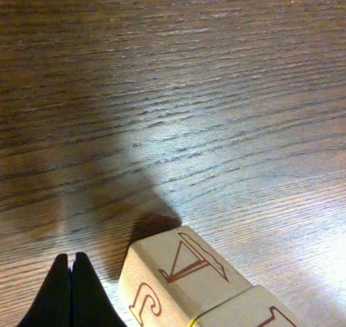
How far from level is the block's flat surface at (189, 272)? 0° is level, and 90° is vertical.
83°.

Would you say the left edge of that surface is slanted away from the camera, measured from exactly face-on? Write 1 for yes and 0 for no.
0

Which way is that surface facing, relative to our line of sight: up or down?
Up.

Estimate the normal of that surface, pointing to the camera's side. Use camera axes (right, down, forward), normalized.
x=0.21, y=-0.83, z=-0.52

